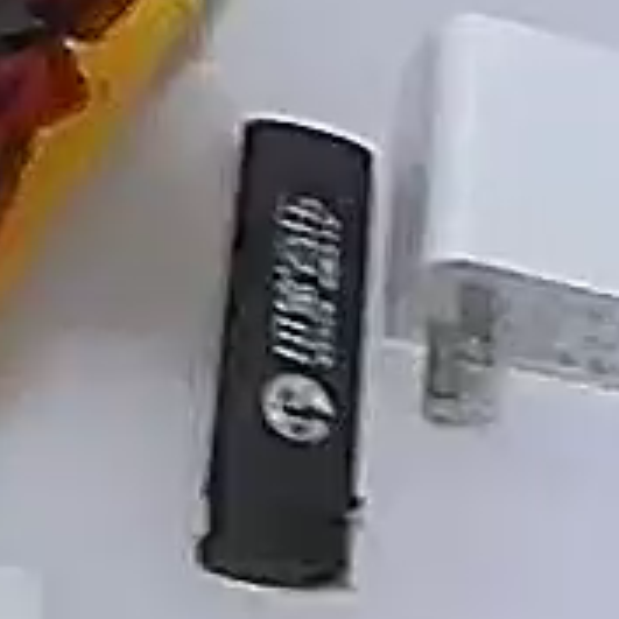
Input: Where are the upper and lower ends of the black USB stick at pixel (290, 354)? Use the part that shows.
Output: (307, 122) and (272, 585)
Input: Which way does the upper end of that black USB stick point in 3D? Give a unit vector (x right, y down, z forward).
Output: [0.06, -0.87, 0.50]
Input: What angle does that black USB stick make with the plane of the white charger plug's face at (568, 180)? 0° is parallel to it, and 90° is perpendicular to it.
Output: 1 deg
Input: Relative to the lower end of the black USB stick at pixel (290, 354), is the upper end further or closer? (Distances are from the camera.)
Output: further
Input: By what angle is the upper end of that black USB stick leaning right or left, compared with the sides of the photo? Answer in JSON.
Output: {"direction": "right", "degrees": 4}
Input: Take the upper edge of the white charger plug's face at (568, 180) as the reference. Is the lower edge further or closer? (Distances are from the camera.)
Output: closer
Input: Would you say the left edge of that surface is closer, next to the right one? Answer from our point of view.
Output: yes
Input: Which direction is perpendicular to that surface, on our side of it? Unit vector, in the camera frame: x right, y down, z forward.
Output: [0.37, -0.42, -0.83]
